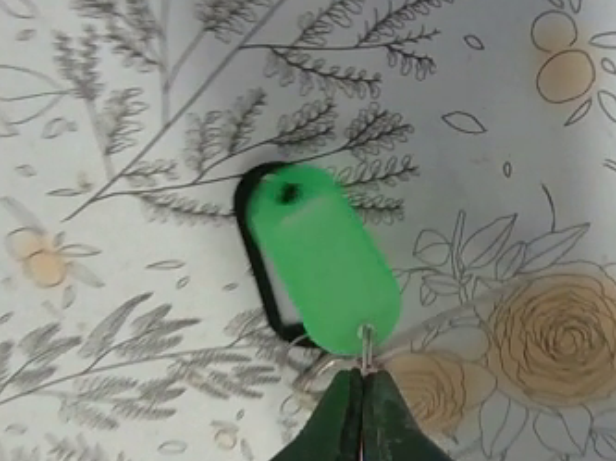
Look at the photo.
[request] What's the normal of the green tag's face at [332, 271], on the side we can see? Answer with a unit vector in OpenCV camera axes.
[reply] [-0.14, -0.10, -0.99]
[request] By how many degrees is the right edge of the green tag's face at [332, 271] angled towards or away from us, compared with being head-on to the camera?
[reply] 6° towards
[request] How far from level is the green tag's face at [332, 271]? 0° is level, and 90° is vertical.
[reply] 23°
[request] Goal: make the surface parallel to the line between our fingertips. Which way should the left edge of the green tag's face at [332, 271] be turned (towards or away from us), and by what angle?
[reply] turn it 3° towards us
